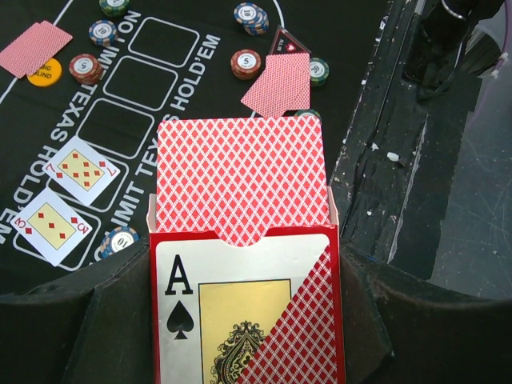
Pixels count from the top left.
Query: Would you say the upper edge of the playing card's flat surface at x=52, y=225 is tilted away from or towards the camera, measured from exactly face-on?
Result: Away
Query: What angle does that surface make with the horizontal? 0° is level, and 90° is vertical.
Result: 0°
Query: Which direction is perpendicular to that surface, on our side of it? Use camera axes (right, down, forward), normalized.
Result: [0.04, -0.29, -0.96]
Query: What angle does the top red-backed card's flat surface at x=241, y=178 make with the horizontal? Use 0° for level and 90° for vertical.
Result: 1°
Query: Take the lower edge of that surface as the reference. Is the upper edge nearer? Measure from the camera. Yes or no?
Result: No
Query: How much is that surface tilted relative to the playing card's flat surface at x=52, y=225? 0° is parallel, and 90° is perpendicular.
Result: 1°
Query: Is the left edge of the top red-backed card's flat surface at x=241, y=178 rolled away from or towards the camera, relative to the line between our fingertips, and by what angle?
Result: 0°
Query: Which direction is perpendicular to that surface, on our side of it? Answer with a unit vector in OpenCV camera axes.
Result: [0.03, -0.30, -0.95]
